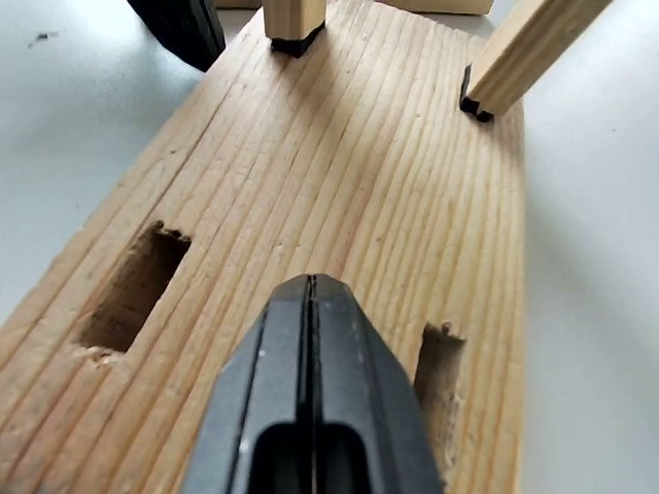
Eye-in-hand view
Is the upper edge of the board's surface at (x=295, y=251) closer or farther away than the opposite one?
farther away
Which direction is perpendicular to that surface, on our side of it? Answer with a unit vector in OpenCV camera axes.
[0.16, -0.45, -0.88]
